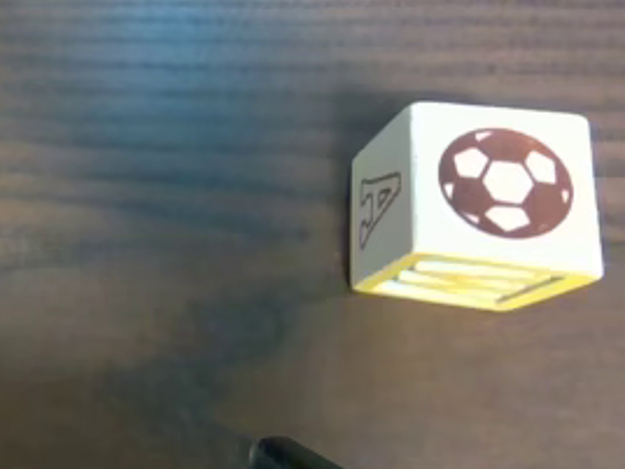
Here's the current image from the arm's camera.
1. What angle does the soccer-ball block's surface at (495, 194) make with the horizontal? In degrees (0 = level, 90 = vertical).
3 degrees
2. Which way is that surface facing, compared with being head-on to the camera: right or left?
right
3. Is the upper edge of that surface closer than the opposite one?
no
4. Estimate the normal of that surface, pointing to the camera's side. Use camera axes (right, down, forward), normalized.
[0.26, -0.27, -0.93]
